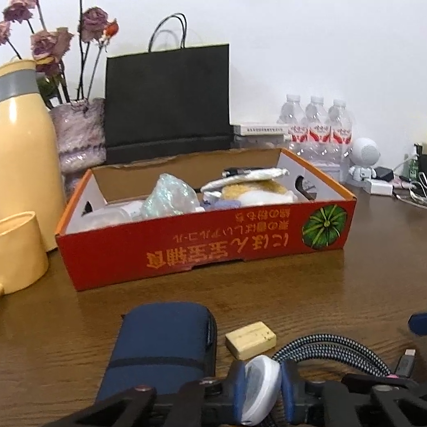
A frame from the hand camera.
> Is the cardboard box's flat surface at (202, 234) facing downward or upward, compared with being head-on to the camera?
Down
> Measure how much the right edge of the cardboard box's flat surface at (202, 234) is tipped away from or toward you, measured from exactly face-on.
12 deg away
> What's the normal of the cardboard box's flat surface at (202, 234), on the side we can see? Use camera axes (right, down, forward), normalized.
[0.20, 0.45, -0.87]
